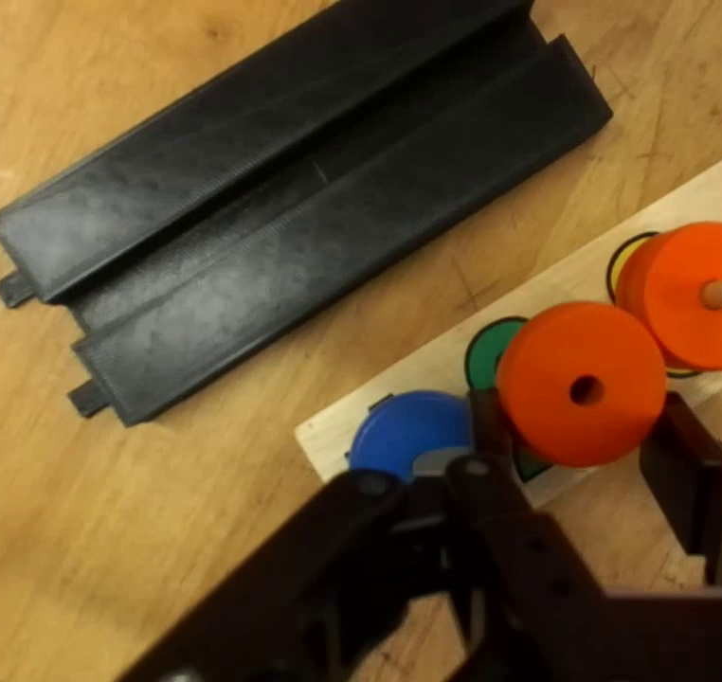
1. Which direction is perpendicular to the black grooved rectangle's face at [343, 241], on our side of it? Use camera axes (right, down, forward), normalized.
(-0.05, 0.00, -1.00)
